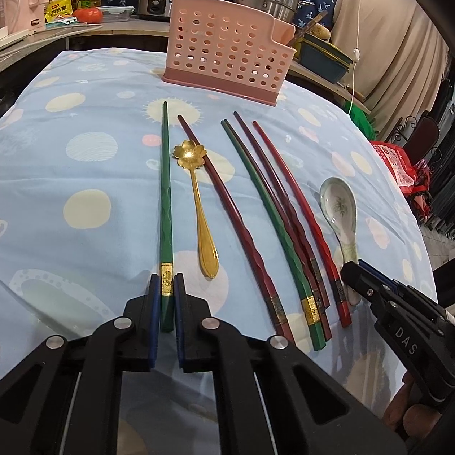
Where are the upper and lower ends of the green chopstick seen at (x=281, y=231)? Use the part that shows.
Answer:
(x=221, y=121) and (x=320, y=349)
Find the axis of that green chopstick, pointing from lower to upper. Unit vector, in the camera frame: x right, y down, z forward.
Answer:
(-0.30, -0.84, 0.44)
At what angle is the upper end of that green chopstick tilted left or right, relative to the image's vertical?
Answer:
Left by 23°
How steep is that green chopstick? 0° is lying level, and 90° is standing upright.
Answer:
1°
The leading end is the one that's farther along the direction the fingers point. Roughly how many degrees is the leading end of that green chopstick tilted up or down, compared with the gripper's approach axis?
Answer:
Up by 42°
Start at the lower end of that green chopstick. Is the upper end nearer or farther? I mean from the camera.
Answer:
Farther
